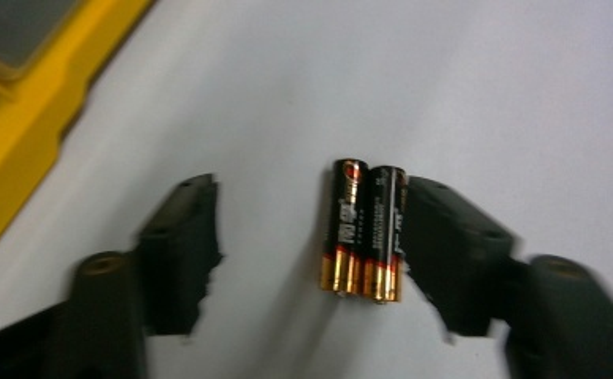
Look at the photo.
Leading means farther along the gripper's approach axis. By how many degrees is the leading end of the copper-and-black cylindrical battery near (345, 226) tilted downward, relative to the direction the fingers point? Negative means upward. -59
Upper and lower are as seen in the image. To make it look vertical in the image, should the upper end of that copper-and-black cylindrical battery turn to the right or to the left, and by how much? Turn it 4° left
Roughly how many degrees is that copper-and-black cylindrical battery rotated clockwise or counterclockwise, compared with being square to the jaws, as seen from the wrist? 7° CW
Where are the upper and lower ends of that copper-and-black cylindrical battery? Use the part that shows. (349, 159) and (341, 294)
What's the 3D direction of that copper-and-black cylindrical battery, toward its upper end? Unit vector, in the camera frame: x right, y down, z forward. [0.09, -0.97, 0.22]
